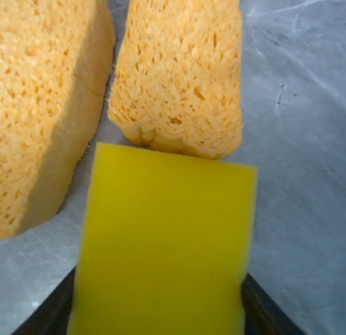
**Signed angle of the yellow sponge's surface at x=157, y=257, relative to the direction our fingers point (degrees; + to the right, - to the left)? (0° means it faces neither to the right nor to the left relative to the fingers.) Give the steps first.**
Normal (right, down, forward): [0.11, -0.07, -0.99]
Fingers: [-0.07, -0.47, 0.88]
Result: 2

